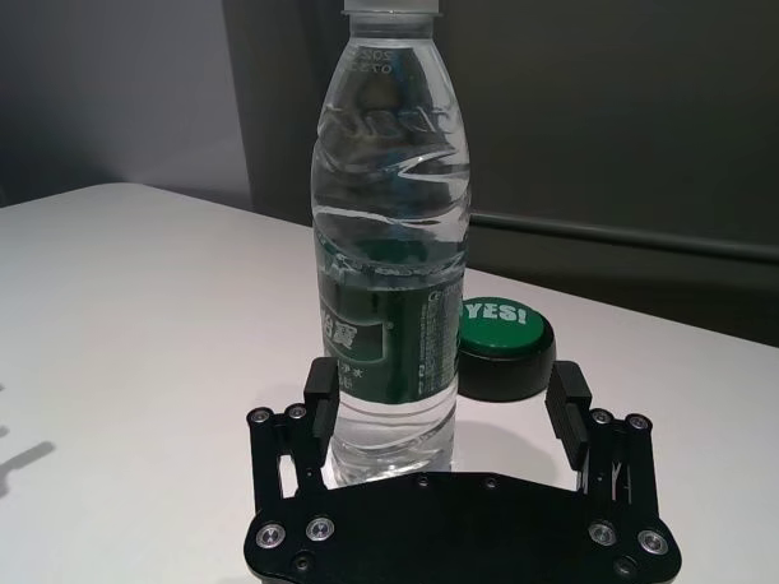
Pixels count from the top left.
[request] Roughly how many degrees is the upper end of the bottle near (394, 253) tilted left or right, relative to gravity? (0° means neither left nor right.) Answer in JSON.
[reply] {"direction": "left", "degrees": 1}
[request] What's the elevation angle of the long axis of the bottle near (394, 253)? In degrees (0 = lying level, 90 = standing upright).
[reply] 83°
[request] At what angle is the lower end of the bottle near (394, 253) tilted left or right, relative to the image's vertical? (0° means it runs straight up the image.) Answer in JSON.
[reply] {"direction": "right", "degrees": 2}
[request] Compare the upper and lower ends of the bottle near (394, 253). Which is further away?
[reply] lower
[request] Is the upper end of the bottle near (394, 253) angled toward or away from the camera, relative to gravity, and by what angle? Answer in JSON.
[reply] {"direction": "away", "degrees": 7}
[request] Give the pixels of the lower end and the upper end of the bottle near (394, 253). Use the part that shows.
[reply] (401, 481) and (387, 0)
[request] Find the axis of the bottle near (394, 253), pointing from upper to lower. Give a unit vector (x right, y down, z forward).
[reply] x=0.03, y=0.93, z=0.36
